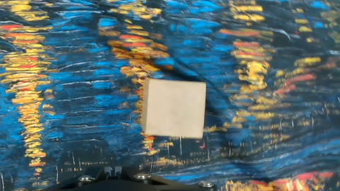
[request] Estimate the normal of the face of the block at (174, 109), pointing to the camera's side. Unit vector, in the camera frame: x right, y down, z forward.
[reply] (0.19, 0.03, -0.98)
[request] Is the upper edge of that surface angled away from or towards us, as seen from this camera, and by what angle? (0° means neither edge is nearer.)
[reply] 4 degrees towards us
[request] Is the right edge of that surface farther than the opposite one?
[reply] yes
